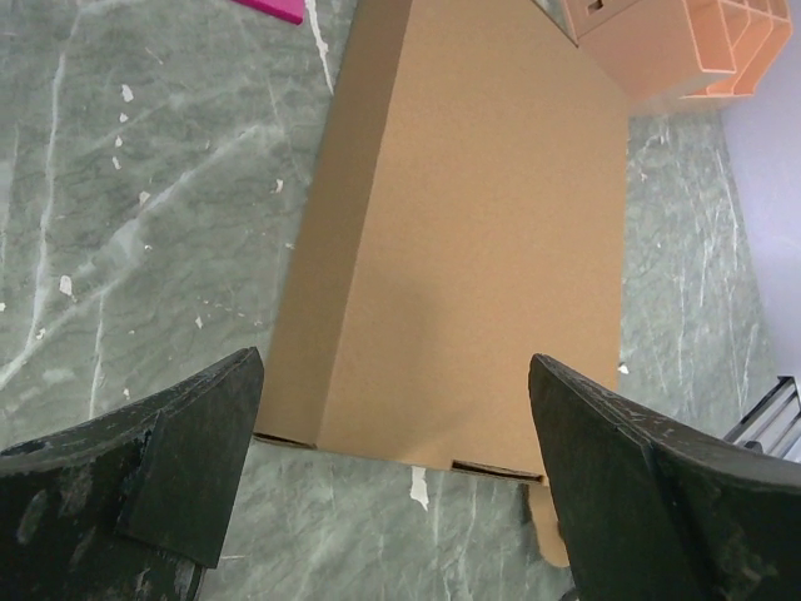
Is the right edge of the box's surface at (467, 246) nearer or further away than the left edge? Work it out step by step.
Normal (right, down, forward): [0.59, -0.12, -0.80]
Result: further away

